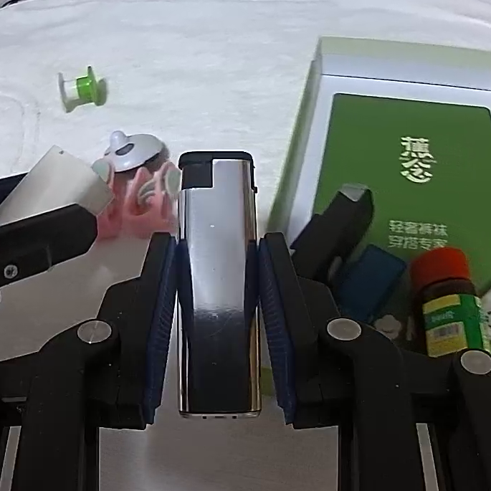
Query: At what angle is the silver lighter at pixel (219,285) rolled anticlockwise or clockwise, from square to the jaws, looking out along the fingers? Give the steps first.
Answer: Ends: upper (219,152); lower (218,417)
Axis, lower to upper (right, down, forward): [-0.02, -0.97, 0.23]
Fingers: [-0.07, -0.49, 0.87]
Result: 0°
